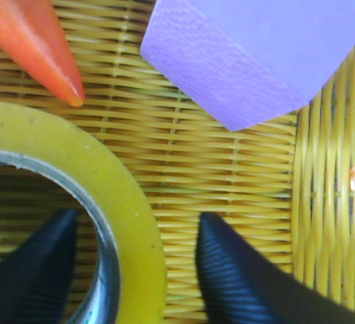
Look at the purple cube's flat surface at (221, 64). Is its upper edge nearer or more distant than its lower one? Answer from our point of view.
Nearer.
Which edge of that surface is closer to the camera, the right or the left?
Right.
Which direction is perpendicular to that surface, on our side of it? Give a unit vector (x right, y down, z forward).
x=-0.60, y=0.77, z=-0.22
